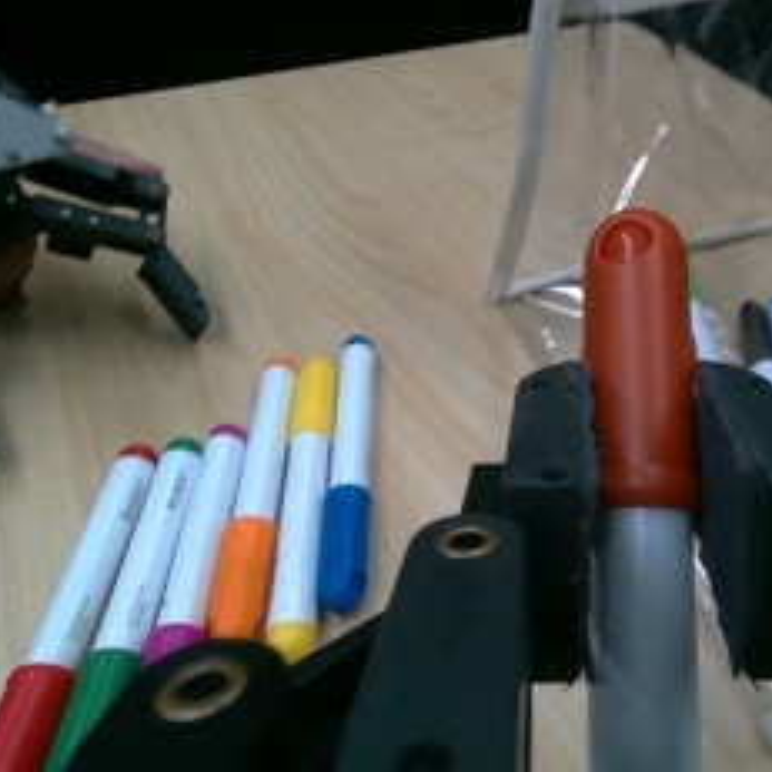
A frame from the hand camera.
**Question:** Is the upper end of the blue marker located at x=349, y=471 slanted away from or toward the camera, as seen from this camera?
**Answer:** Away

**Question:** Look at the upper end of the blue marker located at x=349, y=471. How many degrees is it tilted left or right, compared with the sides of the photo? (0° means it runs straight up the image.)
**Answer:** 4 degrees right

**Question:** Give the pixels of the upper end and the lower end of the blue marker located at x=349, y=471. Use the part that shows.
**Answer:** x=360, y=335 and x=339, y=613

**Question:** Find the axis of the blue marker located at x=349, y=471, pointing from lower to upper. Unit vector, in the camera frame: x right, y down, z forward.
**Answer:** [0.02, -0.69, 0.72]

